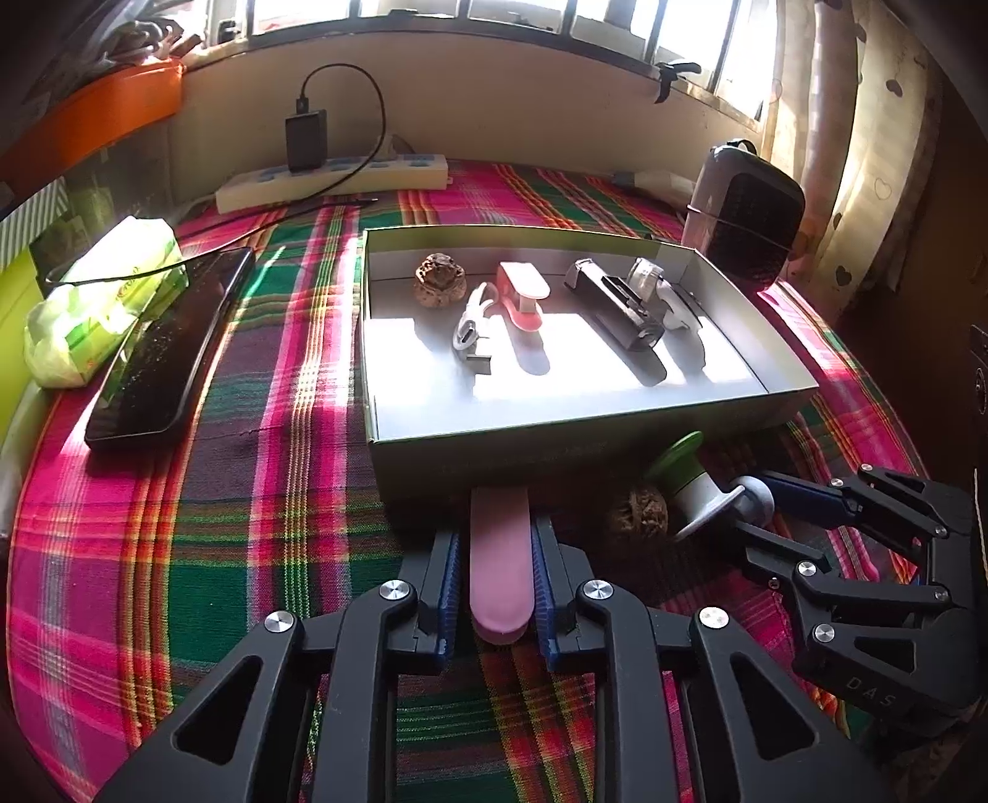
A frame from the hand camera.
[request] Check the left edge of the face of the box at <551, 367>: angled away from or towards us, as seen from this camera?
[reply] Towards
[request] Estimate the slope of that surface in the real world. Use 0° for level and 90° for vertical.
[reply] 1°
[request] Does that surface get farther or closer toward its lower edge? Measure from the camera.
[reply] Closer
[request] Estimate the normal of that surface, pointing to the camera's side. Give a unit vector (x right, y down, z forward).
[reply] x=0.15, y=-0.63, z=-0.76
